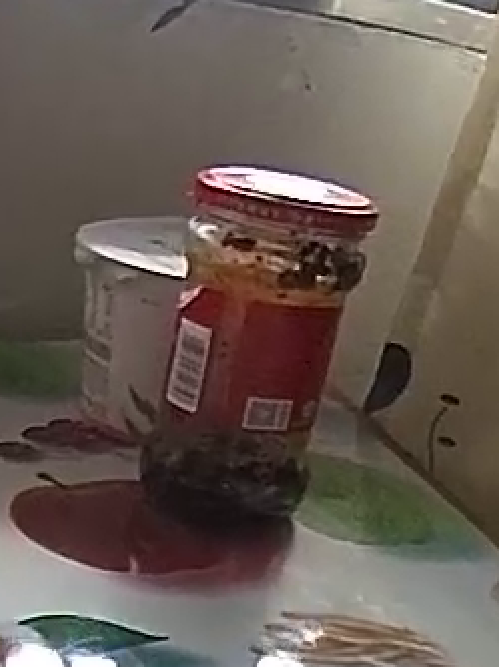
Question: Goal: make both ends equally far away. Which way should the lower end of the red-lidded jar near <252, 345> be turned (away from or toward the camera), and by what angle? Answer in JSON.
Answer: {"turn": "toward", "degrees": 16}

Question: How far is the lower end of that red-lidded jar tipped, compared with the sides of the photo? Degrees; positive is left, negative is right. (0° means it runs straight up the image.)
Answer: 11

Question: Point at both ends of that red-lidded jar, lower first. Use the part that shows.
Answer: <219, 520> and <287, 173>

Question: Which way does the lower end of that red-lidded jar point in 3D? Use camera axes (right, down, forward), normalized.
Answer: x=-0.17, y=0.95, z=0.26

